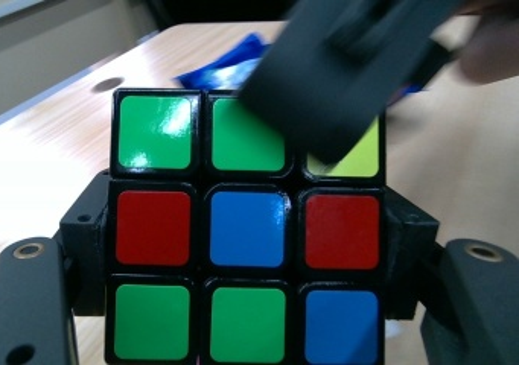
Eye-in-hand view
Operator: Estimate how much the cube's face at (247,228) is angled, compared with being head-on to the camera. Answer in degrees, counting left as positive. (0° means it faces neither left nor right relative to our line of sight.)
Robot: -6
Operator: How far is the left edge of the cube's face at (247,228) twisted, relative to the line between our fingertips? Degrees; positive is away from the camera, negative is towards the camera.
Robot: 3
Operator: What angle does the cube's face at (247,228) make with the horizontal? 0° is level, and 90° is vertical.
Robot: 54 degrees
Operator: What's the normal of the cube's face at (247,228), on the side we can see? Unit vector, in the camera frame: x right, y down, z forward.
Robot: (0.14, 0.07, -0.99)
